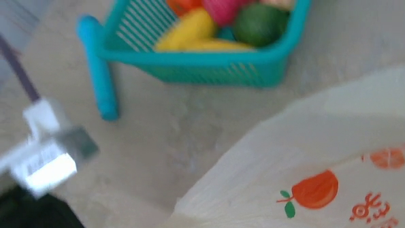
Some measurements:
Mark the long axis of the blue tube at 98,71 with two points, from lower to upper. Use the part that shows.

112,120 and 82,15

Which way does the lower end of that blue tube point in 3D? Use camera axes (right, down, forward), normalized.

x=0.35, y=0.77, z=-0.53

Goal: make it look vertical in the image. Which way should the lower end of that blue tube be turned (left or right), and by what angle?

turn it 16 degrees left

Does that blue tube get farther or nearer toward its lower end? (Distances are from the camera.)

nearer

